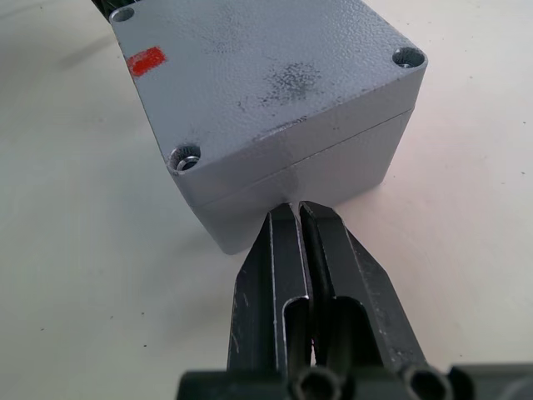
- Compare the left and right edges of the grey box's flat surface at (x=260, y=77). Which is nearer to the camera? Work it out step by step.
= Normal (right, down, forward): [-0.12, -0.49, -0.86]
Result: the right edge
